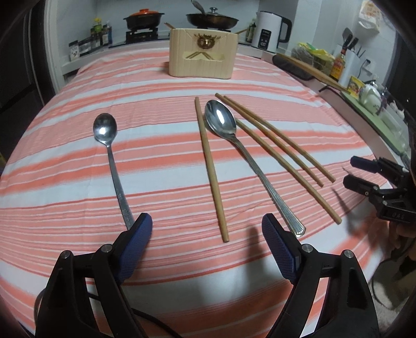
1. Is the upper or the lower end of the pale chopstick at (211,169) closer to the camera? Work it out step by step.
Ends: upper (195,97); lower (226,242)
Axis, lower to upper (right, down, forward): (-0.16, -0.78, 0.61)
Result: Lower.
